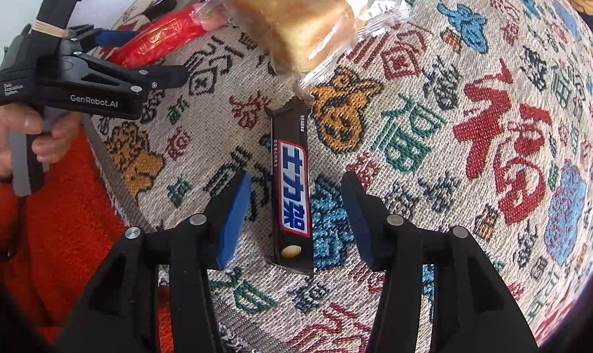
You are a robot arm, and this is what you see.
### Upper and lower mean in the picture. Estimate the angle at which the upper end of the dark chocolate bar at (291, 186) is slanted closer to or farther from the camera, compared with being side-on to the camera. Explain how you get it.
Ends: upper (288, 97); lower (296, 273)
Axis, lower to upper (right, down, forward): (-0.05, -0.99, 0.12)
Result: Farther from the camera by 5 degrees

